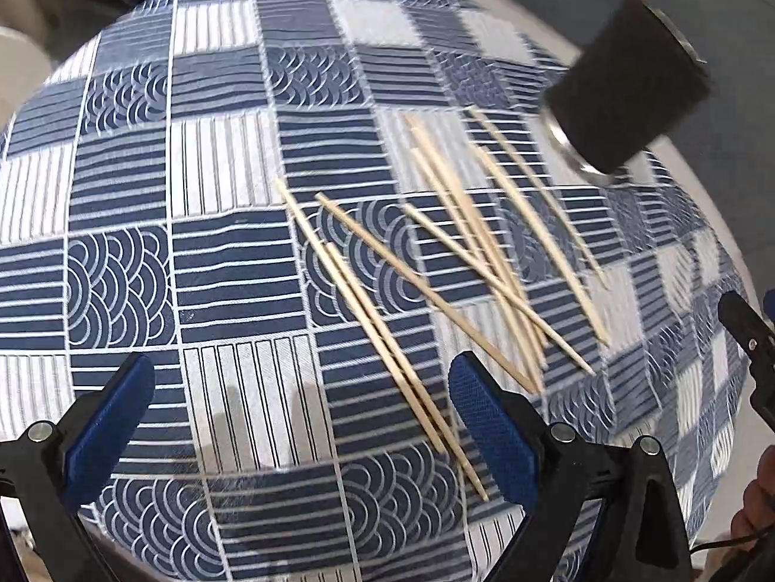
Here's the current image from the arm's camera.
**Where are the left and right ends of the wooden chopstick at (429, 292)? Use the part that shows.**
(316, 194) and (535, 393)

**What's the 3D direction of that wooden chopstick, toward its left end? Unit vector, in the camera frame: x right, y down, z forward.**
[-0.75, -0.65, -0.12]

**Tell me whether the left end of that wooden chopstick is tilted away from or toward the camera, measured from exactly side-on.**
Toward the camera

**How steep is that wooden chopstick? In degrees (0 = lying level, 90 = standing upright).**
1 degree

